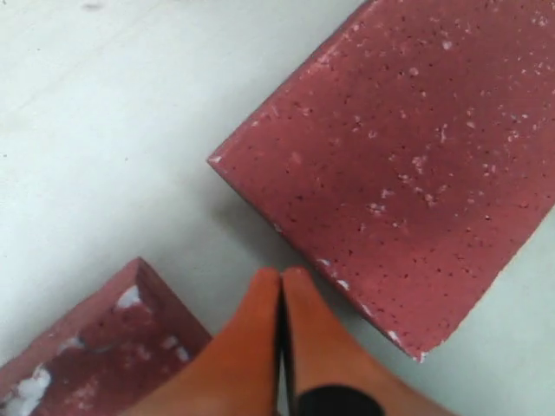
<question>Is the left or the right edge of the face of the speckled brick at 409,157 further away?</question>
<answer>Right.</answer>
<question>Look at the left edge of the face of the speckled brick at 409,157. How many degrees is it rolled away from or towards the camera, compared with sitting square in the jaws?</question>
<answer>Towards by 14°.</answer>
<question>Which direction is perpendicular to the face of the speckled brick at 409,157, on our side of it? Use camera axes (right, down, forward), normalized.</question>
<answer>(0.24, 0.06, -0.97)</answer>
